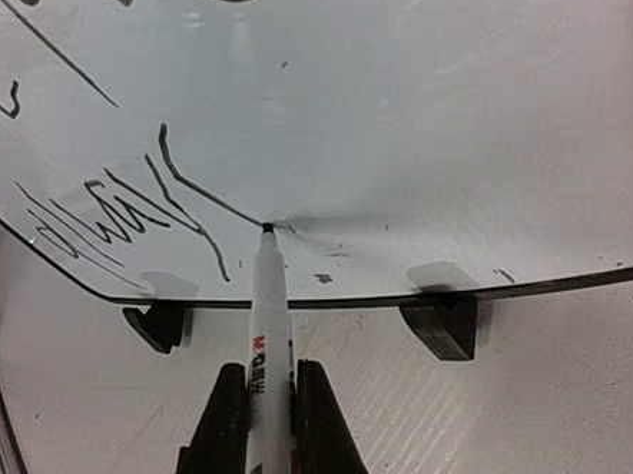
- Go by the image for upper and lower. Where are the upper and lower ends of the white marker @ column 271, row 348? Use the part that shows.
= column 269, row 224 and column 272, row 473
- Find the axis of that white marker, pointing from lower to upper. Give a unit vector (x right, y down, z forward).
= x=-0.09, y=-0.51, z=0.86
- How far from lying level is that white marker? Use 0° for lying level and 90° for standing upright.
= 29°
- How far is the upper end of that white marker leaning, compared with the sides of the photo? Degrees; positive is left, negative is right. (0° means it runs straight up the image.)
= 1
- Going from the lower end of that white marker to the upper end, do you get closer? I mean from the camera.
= no
